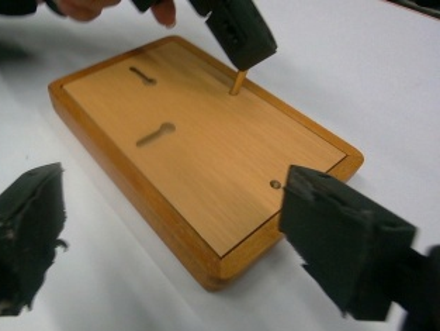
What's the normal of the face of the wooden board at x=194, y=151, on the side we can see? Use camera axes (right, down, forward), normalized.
x=0.19, y=-0.62, z=-0.76
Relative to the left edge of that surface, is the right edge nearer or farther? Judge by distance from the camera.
Farther
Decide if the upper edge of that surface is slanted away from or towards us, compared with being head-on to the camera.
Away from us
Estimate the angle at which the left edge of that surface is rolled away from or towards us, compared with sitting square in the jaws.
1 deg away from us
